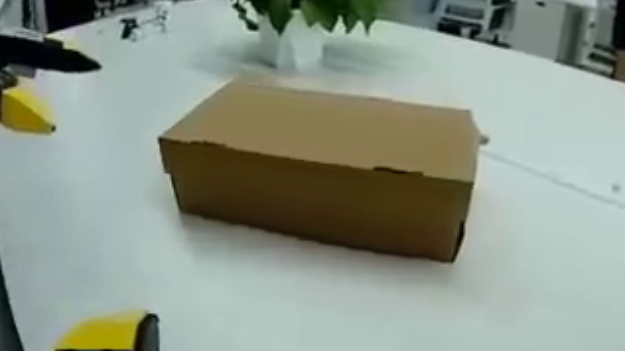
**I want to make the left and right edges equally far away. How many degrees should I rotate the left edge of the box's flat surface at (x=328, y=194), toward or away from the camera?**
turn it toward the camera by 20 degrees

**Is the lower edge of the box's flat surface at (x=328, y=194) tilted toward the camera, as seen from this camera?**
nope

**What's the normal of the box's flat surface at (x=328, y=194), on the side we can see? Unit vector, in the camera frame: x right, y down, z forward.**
[-0.32, 0.53, -0.79]

